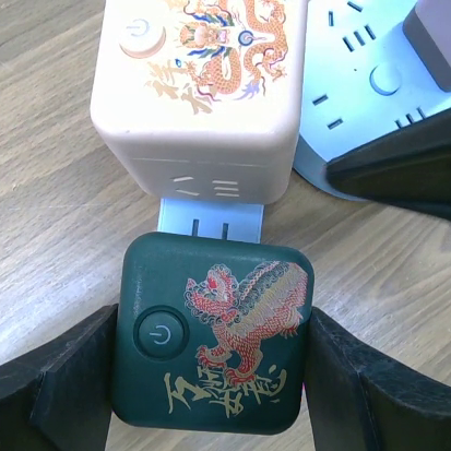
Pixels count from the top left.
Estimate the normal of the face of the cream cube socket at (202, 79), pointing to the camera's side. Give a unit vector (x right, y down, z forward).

(-0.01, -0.16, -0.99)

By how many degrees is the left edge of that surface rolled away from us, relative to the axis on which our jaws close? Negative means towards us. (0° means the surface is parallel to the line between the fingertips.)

0

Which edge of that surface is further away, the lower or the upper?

the upper edge

